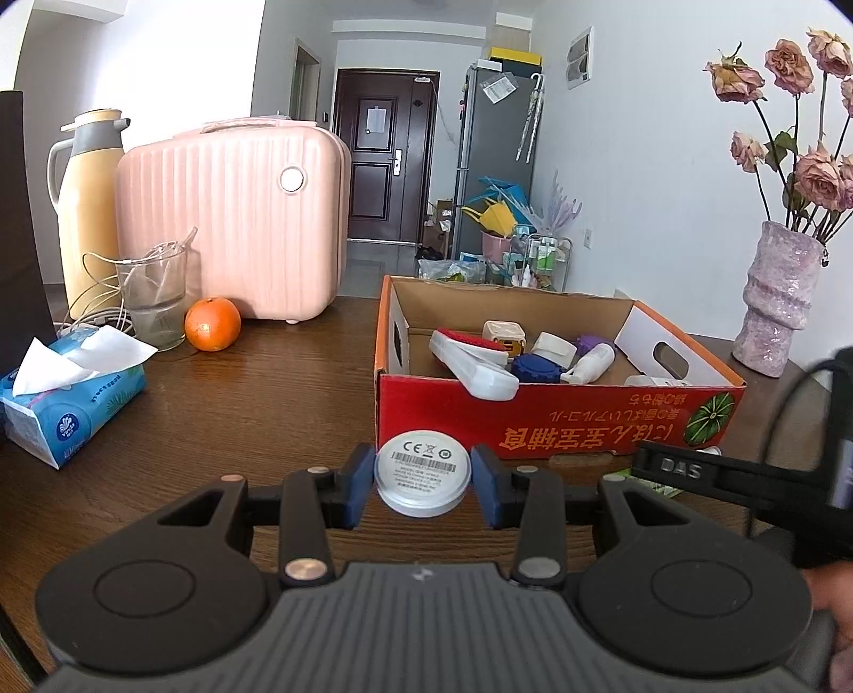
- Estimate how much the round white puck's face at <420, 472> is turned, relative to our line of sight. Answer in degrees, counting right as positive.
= 0
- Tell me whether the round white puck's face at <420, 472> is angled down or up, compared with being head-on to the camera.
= Up
